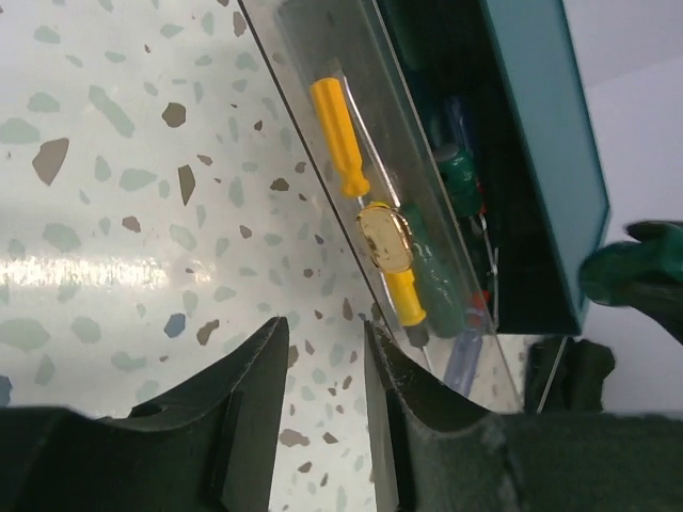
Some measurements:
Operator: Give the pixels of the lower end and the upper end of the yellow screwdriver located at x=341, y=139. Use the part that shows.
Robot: x=359, y=197 and x=322, y=78
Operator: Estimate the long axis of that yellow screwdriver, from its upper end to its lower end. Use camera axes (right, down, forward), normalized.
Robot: [0.31, 0.91, 0.28]
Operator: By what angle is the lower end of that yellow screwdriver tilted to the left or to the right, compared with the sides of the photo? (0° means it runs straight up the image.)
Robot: Right by 17 degrees
